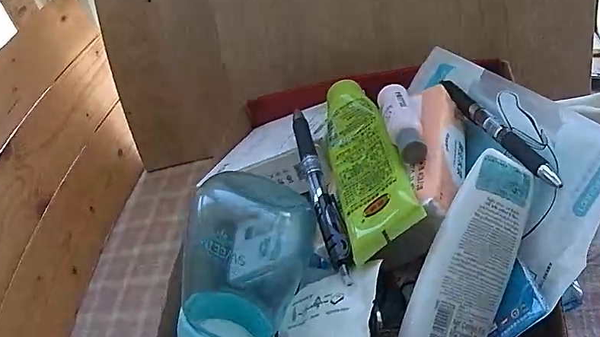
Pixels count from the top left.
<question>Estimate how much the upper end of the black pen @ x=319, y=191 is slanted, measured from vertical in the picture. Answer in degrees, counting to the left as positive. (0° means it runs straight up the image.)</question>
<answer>18</answer>
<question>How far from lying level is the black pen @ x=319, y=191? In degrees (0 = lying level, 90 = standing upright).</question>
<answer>9 degrees</answer>
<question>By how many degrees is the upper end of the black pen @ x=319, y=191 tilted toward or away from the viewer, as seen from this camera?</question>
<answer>away by 42 degrees</answer>
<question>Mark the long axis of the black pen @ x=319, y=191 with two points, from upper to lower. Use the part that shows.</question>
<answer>x=296, y=112 and x=346, y=269</answer>
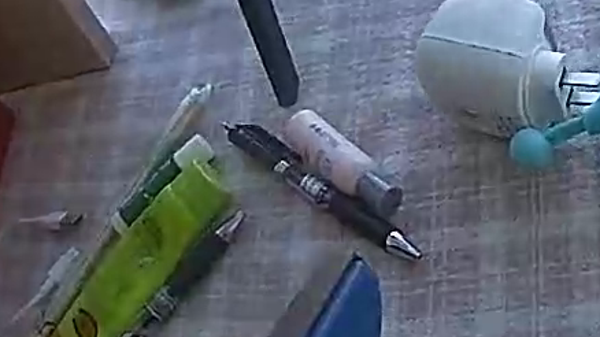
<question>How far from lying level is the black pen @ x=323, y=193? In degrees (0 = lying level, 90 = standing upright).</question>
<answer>0 degrees</answer>
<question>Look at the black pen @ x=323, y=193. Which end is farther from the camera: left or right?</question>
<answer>left</answer>
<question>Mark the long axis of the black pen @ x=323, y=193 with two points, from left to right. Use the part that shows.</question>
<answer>x=229, y=123 and x=419, y=261</answer>
